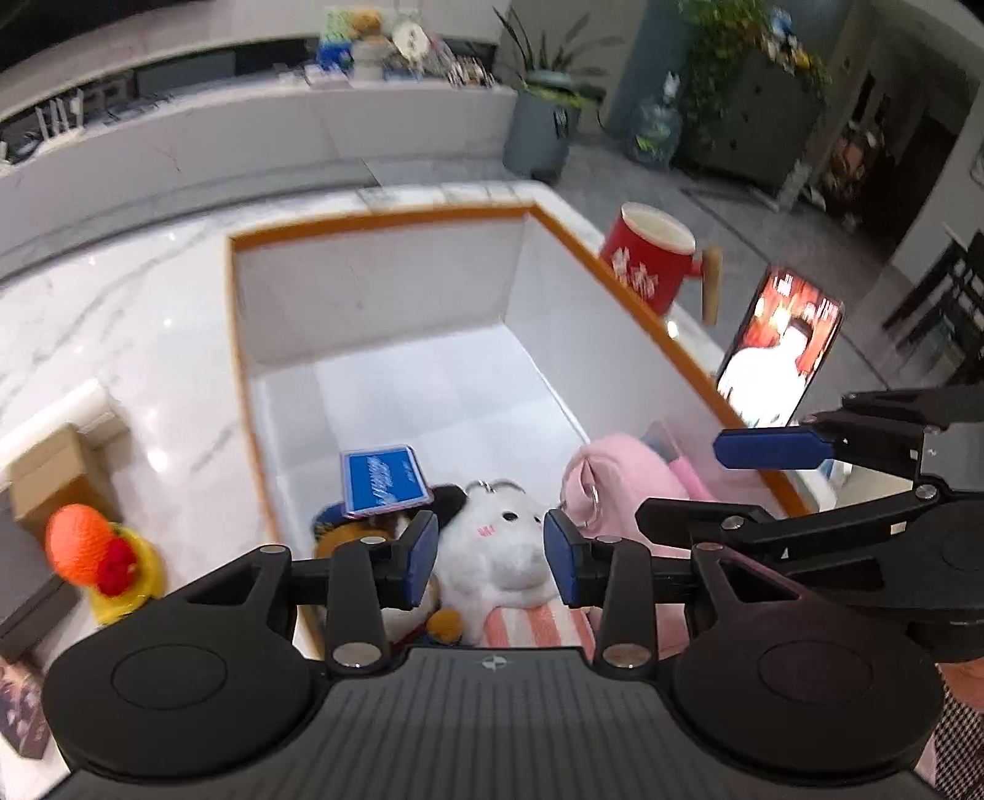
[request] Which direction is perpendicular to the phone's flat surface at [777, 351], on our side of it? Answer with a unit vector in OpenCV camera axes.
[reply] (-0.27, 0.32, -0.91)
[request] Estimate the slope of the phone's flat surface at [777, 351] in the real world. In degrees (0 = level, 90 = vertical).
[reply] 65°
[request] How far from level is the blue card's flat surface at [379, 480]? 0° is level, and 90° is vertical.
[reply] 25°
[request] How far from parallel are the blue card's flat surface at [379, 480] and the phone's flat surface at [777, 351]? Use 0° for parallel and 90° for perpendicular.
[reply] 83°
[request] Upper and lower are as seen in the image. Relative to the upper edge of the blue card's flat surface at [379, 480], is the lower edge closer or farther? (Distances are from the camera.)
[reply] closer
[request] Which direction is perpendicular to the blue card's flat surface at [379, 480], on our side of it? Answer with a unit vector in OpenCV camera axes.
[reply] (0.01, -0.89, -0.46)
